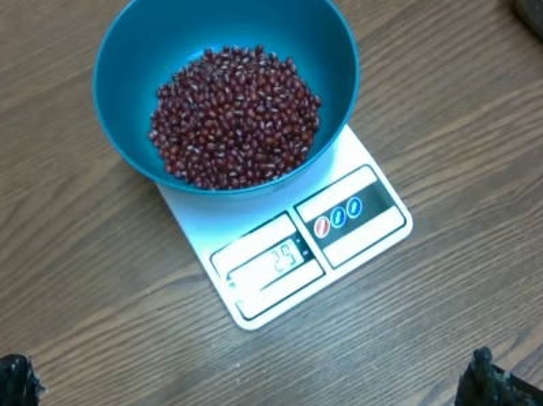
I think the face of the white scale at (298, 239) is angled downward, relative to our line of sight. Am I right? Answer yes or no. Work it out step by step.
Normal (right, down, forward): x=0.04, y=-0.24, z=-0.97
Result: No

